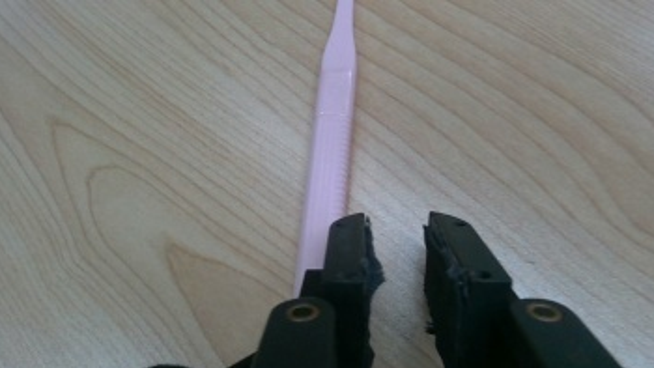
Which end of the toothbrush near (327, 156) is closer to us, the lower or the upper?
lower
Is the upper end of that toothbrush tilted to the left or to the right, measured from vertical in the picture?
right
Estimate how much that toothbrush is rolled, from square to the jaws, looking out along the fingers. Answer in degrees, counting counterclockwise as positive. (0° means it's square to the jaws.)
-7
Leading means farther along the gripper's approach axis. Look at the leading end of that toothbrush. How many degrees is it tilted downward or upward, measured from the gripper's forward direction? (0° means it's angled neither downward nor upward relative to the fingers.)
up by 53 degrees
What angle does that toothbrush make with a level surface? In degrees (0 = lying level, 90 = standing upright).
0 degrees
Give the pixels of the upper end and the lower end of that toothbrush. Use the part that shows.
(350, 0) and (307, 297)
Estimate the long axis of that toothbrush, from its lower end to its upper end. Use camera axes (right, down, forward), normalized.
[0.13, -0.90, 0.41]
